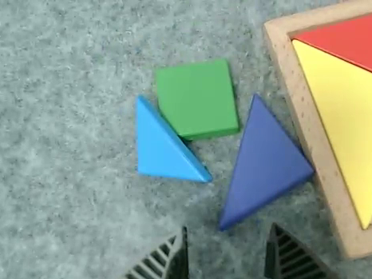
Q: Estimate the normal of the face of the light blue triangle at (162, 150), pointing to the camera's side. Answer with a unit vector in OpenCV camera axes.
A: x=-0.38, y=0.01, z=-0.93
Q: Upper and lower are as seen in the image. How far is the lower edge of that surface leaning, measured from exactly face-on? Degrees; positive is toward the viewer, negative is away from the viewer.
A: -3
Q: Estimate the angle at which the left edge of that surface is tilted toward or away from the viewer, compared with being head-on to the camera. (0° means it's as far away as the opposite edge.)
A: 26° away
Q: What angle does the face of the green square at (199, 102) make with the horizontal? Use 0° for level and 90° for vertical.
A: 6°
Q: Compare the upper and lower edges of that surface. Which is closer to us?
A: Lower
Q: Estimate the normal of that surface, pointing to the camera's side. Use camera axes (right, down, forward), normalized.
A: x=-0.15, y=-0.35, z=-0.92
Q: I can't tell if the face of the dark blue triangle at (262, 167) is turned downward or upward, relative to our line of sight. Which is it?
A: Up
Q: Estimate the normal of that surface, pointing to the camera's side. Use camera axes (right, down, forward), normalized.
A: x=-0.20, y=-0.43, z=-0.88
